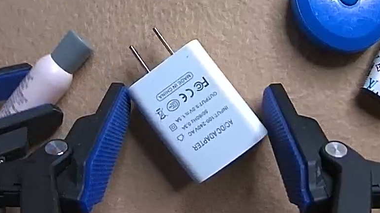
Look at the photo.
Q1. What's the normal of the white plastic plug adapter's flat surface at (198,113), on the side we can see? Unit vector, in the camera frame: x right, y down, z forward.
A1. x=-0.12, y=0.02, z=-0.99

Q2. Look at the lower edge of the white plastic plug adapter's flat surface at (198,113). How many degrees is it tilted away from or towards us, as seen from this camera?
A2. 2° away from us.

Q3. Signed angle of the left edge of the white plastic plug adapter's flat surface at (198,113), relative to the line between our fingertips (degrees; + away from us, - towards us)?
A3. 6

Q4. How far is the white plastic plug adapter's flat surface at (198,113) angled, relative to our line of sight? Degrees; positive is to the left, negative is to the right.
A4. 5

